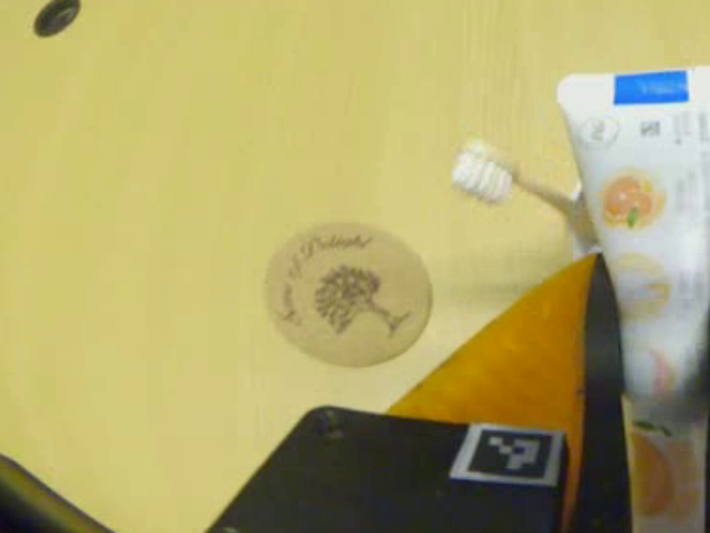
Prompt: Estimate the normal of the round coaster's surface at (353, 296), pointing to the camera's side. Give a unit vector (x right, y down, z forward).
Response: x=-0.27, y=-0.28, z=-0.92

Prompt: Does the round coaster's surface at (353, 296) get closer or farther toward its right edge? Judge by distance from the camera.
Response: Closer.

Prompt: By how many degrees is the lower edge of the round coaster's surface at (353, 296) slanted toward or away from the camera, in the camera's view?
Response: Toward the camera by 14 degrees.

